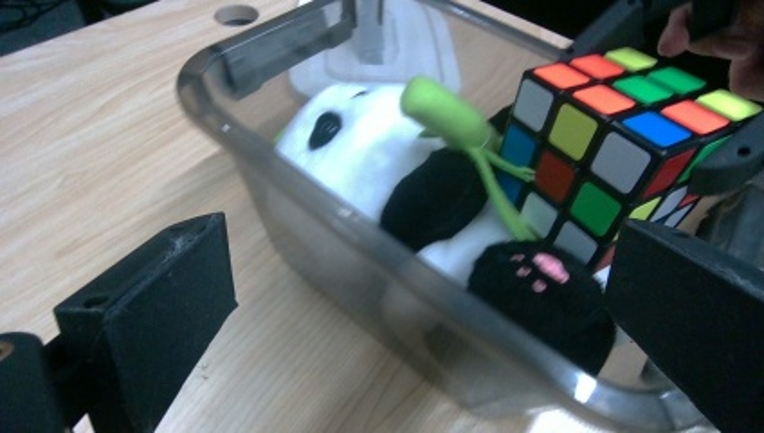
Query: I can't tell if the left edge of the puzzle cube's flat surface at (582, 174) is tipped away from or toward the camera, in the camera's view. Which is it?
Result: Away.
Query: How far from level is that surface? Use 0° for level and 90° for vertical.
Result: 87 degrees.
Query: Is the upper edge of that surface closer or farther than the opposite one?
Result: Closer.
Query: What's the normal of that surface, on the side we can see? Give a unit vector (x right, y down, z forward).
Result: (-0.88, 0.31, -0.36)
